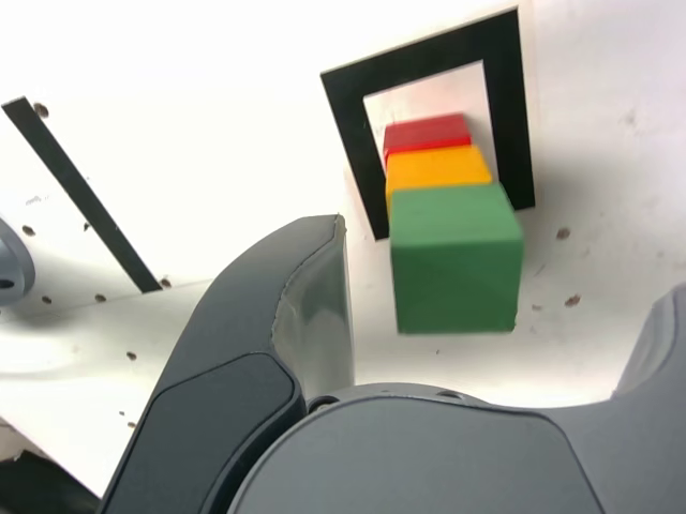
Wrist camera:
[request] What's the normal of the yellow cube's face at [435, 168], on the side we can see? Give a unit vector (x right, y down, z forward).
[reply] x=-0.17, y=-0.82, z=-0.54
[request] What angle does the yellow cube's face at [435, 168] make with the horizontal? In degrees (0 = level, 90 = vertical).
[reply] 90°
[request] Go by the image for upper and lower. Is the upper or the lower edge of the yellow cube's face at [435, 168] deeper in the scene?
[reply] the upper edge
